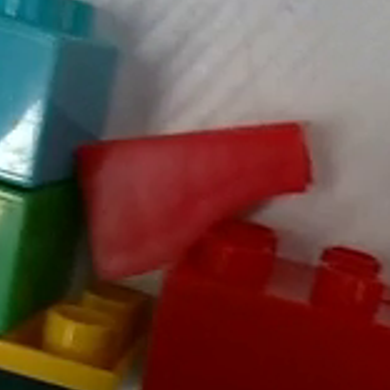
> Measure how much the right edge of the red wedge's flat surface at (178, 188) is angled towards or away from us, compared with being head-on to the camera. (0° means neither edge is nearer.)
3 degrees towards us.
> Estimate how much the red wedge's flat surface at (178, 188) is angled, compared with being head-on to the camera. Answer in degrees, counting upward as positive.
-8
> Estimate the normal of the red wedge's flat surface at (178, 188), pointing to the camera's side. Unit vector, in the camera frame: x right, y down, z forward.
x=-0.04, y=0.14, z=-0.99
